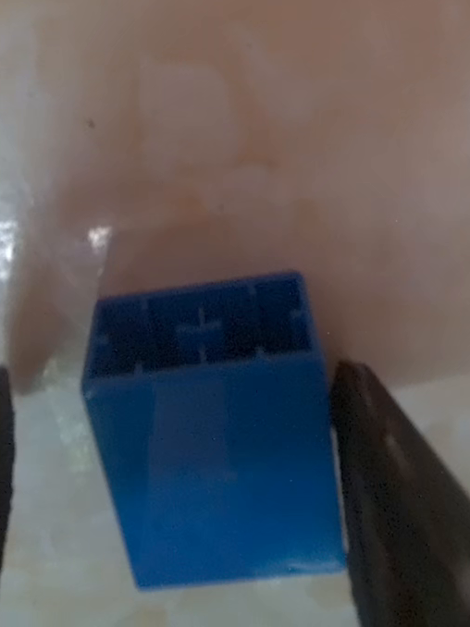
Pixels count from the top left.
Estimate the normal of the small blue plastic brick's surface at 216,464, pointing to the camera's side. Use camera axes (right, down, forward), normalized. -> x=0.07, y=0.60, z=-0.80
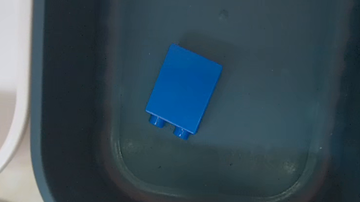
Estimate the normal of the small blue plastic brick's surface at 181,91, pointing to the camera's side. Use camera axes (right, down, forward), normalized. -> x=-0.09, y=-0.08, z=-0.99
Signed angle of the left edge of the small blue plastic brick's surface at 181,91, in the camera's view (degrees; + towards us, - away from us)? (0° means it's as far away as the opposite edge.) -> -5
